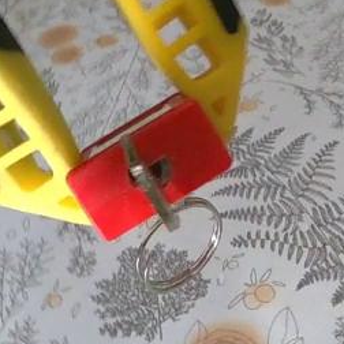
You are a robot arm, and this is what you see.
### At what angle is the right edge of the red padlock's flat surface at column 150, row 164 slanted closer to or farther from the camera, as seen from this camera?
2 degrees farther from the camera.

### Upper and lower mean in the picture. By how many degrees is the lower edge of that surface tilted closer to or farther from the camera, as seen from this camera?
9 degrees farther from the camera.

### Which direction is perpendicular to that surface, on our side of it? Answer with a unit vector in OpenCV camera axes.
(0.08, 0.17, -0.98)

